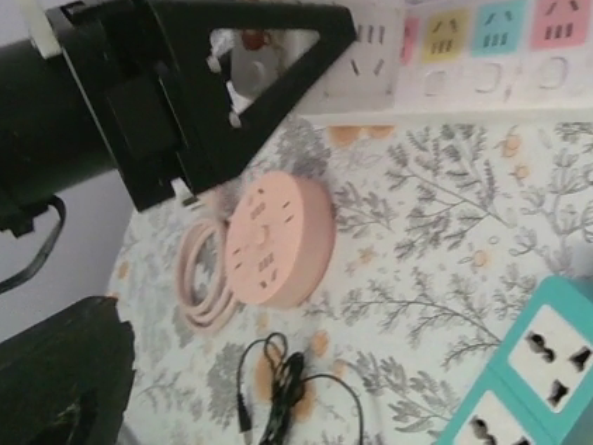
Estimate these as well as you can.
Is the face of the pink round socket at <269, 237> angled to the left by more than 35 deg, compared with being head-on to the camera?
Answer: Yes
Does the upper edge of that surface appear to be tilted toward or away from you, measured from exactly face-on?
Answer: Away from me
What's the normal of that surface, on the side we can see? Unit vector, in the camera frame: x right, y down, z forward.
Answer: x=-0.79, y=-0.20, z=-0.58
